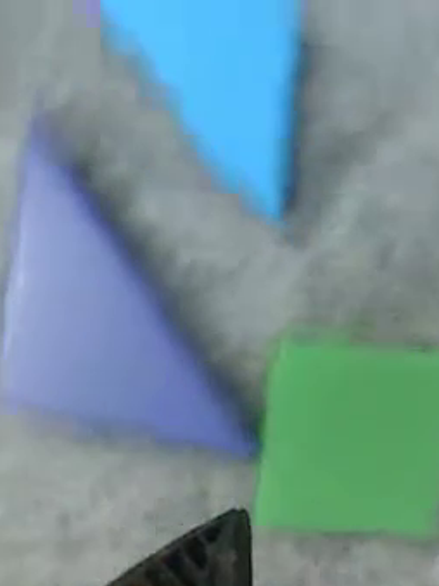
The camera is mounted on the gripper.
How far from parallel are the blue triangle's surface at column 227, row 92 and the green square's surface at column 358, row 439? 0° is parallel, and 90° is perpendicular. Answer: 1 degree
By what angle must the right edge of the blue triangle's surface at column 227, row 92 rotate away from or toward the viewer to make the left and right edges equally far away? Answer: turn it away from the viewer by 1 degree
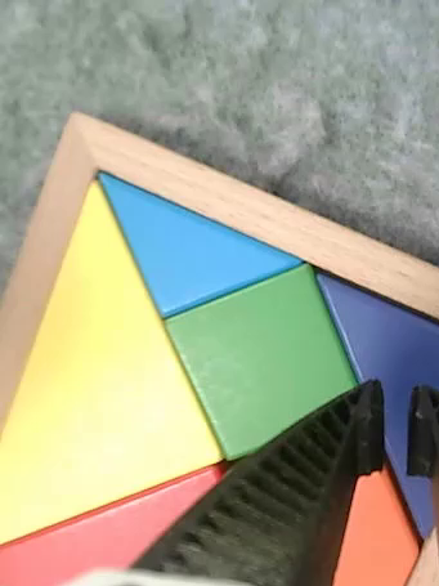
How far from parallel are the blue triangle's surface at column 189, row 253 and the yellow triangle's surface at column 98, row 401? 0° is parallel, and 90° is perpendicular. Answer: 4 degrees
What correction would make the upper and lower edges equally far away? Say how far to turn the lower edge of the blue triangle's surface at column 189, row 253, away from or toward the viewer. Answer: turn it toward the viewer by 1 degree
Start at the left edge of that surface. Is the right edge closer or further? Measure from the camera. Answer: closer
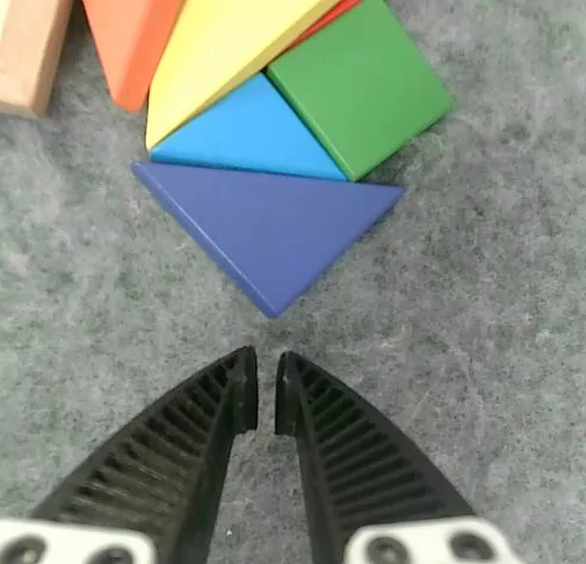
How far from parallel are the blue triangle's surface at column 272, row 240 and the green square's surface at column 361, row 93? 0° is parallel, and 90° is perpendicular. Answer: 4 degrees
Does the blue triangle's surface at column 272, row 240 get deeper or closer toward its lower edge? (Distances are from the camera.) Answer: closer
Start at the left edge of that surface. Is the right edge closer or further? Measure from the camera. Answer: further
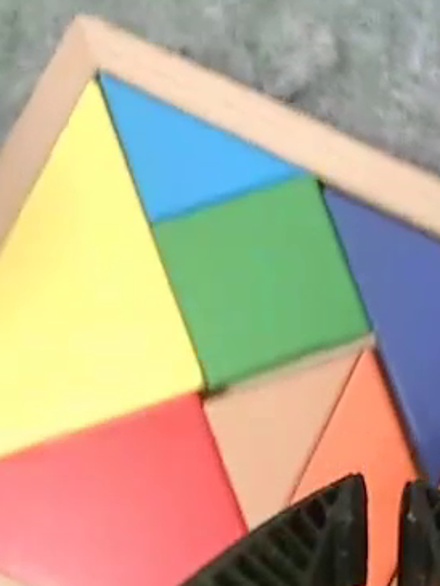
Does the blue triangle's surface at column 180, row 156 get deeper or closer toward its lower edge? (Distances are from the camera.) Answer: closer
